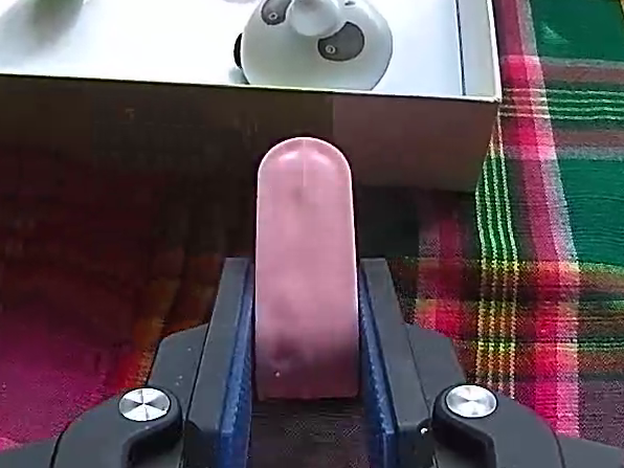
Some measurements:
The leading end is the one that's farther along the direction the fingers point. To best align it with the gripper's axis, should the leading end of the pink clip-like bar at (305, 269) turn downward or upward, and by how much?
Turn it 44 degrees downward
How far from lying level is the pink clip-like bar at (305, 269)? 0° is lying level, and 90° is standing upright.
10 degrees
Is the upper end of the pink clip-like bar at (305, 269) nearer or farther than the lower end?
Farther
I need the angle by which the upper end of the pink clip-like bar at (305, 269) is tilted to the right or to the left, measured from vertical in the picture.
1 degree to the left
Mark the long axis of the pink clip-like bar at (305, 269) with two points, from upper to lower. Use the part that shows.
(303, 137) and (307, 399)
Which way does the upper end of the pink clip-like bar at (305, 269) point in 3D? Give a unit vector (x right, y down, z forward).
[-0.02, -0.93, 0.35]
